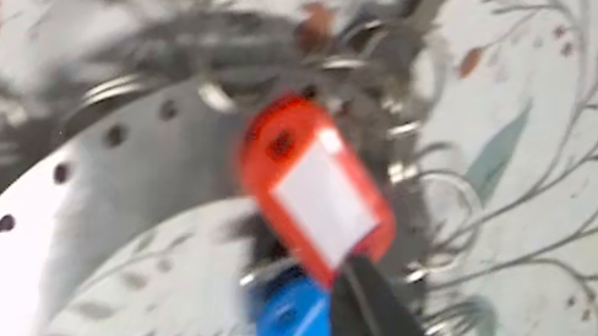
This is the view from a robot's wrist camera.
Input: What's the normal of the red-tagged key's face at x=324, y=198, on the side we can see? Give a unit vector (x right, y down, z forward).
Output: (0.57, 0.47, -0.67)
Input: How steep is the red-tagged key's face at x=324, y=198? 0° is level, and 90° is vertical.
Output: 2°
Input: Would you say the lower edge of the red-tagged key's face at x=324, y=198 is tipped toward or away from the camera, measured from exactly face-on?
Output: away
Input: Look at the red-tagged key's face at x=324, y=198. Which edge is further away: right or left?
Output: right
